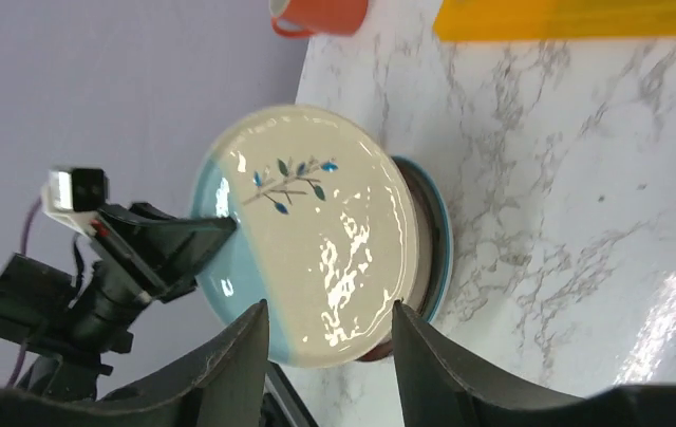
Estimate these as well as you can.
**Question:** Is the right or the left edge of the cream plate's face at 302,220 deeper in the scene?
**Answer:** left

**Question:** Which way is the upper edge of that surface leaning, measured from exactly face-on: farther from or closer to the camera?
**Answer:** closer

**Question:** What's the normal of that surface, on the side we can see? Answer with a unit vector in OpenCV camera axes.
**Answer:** [-0.41, 0.12, -0.90]

